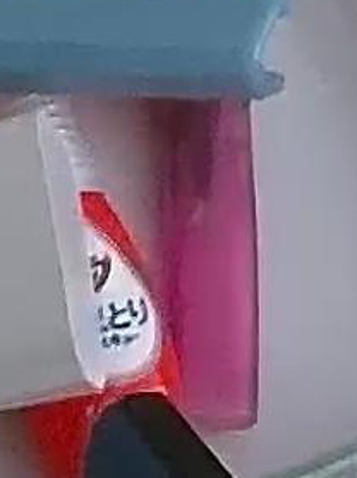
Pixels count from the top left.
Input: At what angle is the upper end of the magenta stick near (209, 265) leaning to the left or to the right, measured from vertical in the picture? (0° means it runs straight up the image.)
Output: left by 2 deg
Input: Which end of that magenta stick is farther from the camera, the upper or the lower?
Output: upper
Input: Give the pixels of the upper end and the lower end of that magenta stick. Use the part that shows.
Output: (198, 97) and (210, 432)
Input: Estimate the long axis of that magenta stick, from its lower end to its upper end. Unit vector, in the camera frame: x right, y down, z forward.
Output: [-0.04, -0.90, 0.43]
